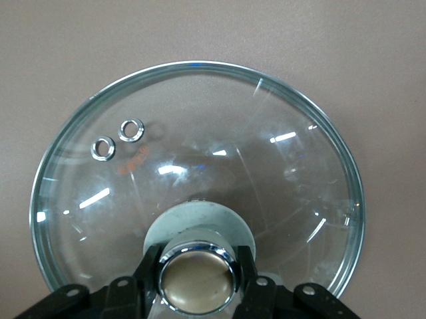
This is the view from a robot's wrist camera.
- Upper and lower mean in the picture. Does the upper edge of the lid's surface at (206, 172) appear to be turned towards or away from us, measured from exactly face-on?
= towards
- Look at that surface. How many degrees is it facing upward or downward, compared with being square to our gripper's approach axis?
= down by 5 deg
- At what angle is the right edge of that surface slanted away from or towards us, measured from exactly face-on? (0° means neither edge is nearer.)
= towards by 2 deg
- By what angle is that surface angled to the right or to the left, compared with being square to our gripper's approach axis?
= 0 deg
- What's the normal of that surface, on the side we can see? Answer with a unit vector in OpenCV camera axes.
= [0.00, 0.16, -0.99]
